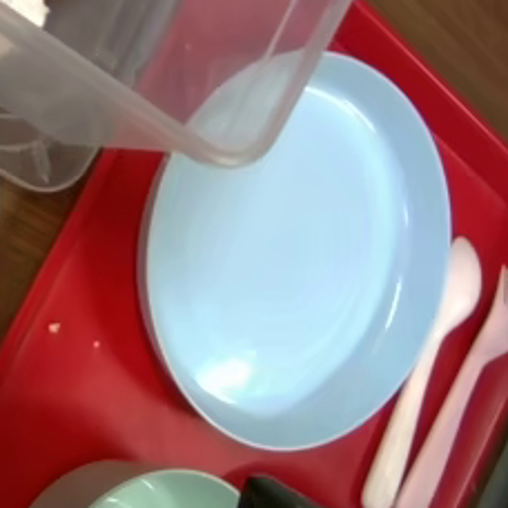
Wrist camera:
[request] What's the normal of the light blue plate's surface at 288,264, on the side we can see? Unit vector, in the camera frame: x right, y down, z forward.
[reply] x=0.69, y=0.08, z=-0.72
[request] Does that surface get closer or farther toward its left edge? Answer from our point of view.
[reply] closer
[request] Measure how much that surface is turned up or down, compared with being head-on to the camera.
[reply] down by 8 deg
